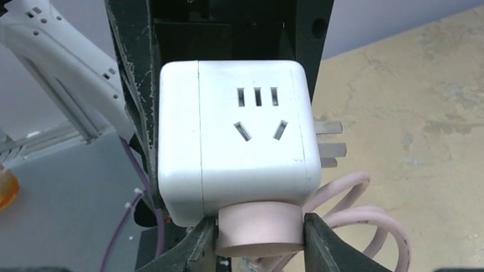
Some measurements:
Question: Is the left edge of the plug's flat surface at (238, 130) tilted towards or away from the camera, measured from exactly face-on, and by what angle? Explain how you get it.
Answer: Normal (right, down, forward): (0.06, -0.43, -0.90)
Result: Towards by 3 degrees

